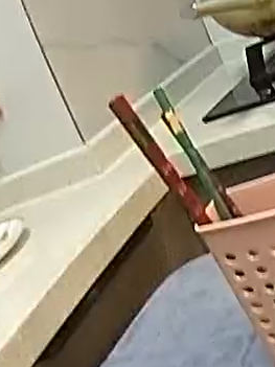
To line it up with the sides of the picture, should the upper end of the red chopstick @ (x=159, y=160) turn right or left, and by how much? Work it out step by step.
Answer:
Ends: upper (x=113, y=97); lower (x=206, y=222)
Result: Turn it right by 37°.
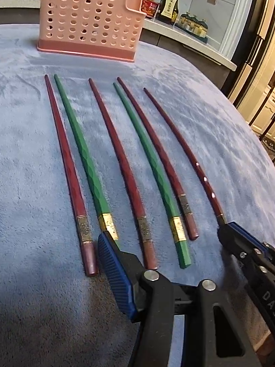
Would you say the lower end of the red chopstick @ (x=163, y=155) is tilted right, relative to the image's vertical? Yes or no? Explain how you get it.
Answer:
Ends: lower (x=195, y=239); upper (x=117, y=77)
Result: Yes.
